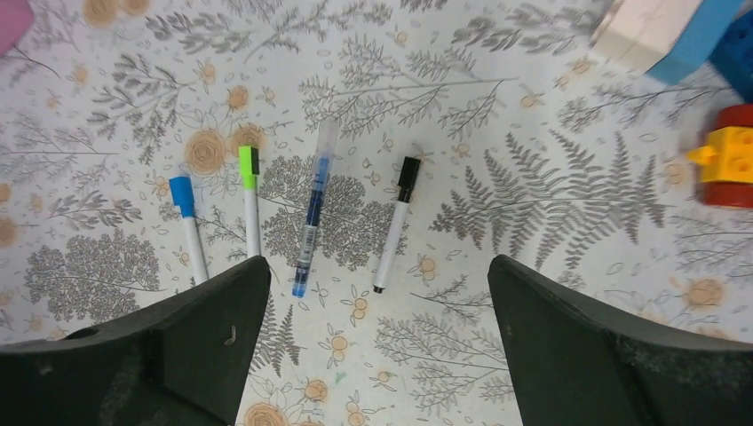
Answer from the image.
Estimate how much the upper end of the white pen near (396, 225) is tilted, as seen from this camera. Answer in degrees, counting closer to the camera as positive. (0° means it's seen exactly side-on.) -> 6
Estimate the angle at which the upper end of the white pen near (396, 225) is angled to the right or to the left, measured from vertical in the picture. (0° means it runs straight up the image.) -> 15 deg right
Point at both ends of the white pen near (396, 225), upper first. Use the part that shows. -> (414, 158) and (378, 293)
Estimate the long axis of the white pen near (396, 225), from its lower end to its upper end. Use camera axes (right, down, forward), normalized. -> x=0.25, y=-0.96, z=-0.08
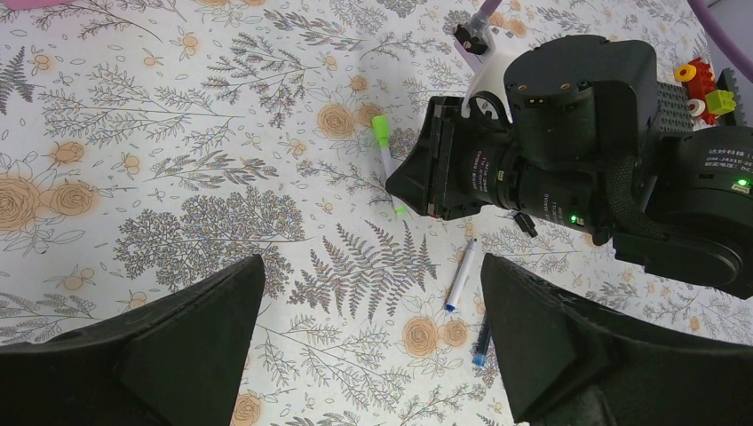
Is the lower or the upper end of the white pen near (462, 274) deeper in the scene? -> upper
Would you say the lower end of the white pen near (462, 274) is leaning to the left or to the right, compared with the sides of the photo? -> left
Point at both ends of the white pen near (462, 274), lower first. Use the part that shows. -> (449, 311) and (475, 238)
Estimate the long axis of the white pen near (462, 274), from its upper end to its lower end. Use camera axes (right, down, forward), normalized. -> x=-0.40, y=0.84, z=-0.37
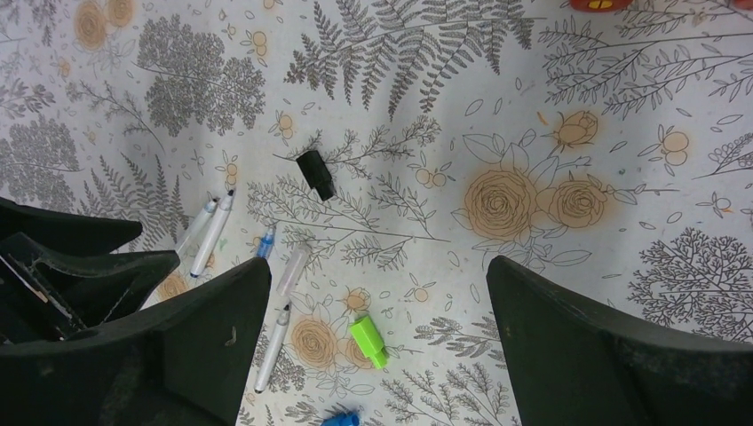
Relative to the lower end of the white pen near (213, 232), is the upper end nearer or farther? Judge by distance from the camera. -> nearer
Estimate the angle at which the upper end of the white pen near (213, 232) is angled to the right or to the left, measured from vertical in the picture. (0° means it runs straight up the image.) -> 24 deg right
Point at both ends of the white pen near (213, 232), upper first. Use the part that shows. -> (233, 189) and (193, 277)
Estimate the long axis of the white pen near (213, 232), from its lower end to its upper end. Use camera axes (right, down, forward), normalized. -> x=0.49, y=-0.82, z=-0.29
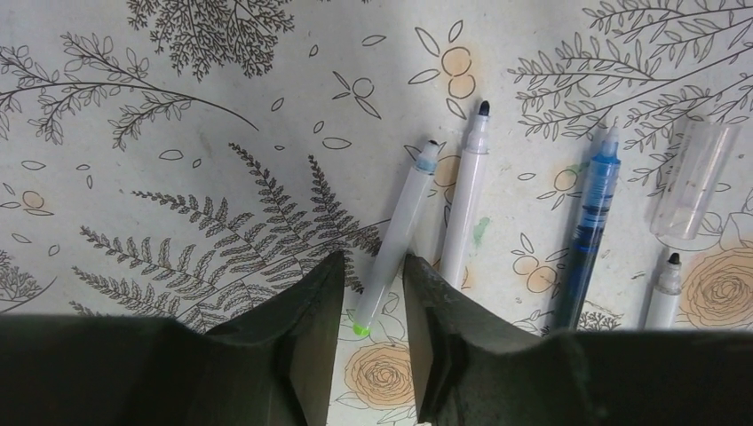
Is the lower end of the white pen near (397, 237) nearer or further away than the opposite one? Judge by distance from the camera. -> further away
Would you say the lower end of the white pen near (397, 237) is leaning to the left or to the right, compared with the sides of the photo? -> left
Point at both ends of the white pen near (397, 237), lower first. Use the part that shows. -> (360, 335) and (434, 141)
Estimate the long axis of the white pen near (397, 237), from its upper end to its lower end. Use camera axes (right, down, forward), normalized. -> x=-0.31, y=0.88, z=0.36
